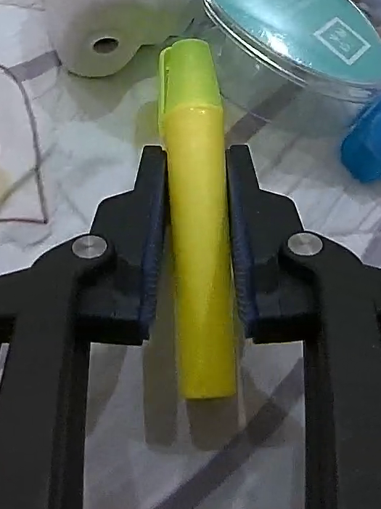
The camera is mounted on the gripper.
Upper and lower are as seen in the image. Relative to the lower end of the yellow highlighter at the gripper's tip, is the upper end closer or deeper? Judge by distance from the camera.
deeper
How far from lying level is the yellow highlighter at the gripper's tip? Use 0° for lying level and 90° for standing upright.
7 degrees
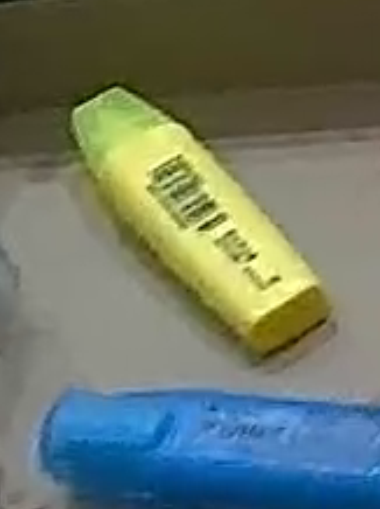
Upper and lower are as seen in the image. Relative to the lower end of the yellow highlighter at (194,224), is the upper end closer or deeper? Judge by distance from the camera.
deeper
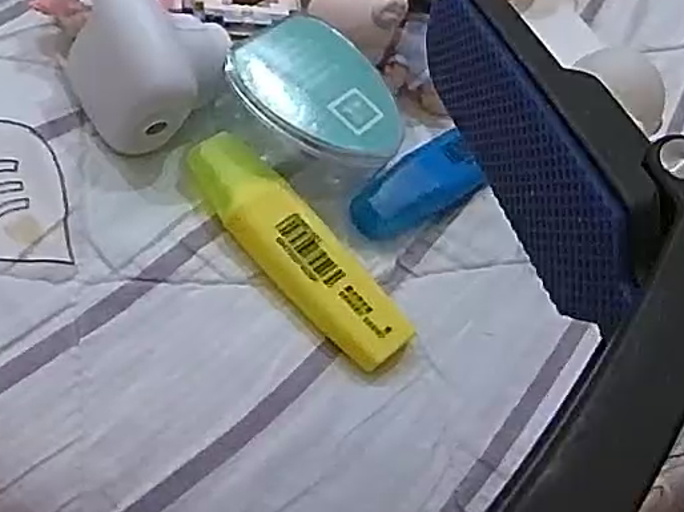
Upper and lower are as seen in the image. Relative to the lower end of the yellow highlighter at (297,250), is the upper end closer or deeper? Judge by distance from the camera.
deeper
